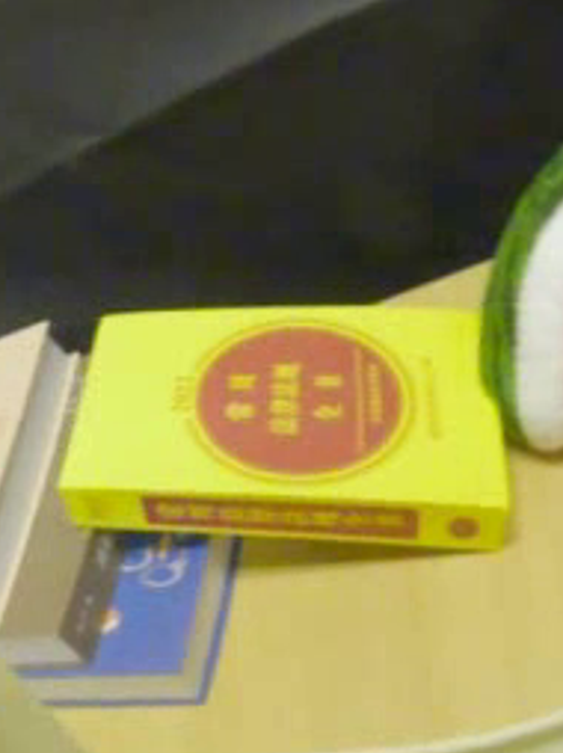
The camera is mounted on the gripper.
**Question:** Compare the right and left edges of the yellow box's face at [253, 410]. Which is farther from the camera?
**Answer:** The left edge

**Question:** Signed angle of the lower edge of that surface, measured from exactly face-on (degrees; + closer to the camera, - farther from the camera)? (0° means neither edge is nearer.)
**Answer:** 41

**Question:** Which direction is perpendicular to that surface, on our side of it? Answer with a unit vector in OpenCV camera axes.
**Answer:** (-0.09, -0.68, -0.72)

